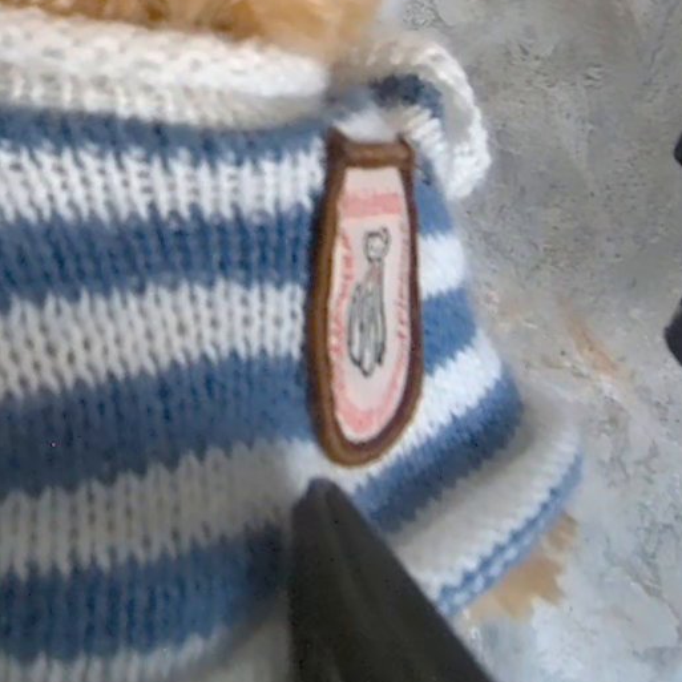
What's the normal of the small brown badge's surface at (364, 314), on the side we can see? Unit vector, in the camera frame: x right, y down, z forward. (0.88, 0.11, -0.46)
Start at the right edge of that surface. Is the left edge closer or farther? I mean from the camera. closer
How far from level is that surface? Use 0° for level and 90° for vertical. 23°
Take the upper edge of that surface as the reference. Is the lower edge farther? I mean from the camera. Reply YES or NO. YES
